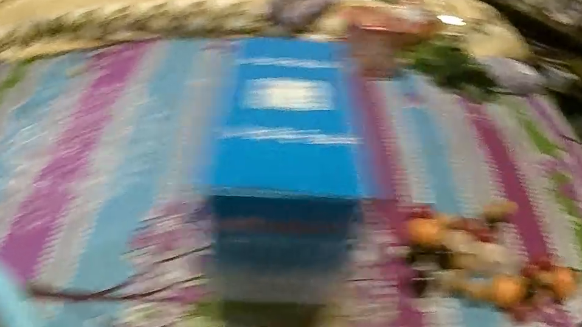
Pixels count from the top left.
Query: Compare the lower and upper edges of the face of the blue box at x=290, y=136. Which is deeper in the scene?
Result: upper
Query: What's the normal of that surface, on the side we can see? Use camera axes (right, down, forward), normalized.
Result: (0.09, -0.74, -0.67)
